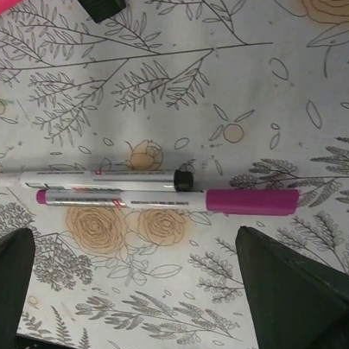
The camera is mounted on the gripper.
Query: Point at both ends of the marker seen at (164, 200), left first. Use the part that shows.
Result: (36, 197) and (298, 203)
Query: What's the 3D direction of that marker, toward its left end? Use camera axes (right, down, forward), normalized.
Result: (-0.96, 0.00, 0.27)
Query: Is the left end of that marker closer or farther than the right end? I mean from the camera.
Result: farther
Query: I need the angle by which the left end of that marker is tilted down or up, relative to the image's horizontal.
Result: 1° up
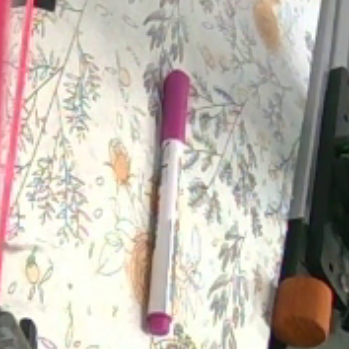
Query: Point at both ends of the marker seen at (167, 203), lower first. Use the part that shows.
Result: (156, 334) and (178, 71)
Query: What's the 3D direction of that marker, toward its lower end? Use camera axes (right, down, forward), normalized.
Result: (-0.06, 0.84, -0.54)
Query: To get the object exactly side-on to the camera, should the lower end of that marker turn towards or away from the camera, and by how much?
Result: turn it 31° away from the camera
